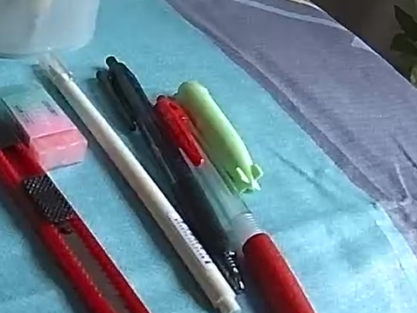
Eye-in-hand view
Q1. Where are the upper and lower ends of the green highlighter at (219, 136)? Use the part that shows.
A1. (185, 81) and (251, 193)

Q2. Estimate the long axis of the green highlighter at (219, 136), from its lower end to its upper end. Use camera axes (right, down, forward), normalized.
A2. (-0.36, -0.68, 0.64)

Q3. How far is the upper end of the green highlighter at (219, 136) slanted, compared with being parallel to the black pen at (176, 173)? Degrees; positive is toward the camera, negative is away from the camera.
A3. 1

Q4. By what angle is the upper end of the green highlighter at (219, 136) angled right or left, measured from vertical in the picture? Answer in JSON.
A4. {"direction": "left", "degrees": 30}

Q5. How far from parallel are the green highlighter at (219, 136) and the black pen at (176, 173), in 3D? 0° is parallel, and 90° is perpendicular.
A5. 4 deg

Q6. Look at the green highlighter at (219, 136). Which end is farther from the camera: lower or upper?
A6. Upper

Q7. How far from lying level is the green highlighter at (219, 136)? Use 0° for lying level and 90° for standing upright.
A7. 3 deg

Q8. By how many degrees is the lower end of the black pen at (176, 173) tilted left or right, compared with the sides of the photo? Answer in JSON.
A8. {"direction": "right", "degrees": 30}

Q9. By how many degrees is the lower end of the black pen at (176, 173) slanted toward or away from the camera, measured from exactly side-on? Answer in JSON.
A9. {"direction": "toward", "degrees": 44}

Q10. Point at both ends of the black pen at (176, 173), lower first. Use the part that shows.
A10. (240, 292) and (107, 58)

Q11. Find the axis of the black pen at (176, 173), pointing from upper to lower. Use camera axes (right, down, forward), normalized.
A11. (0.40, 0.64, -0.65)

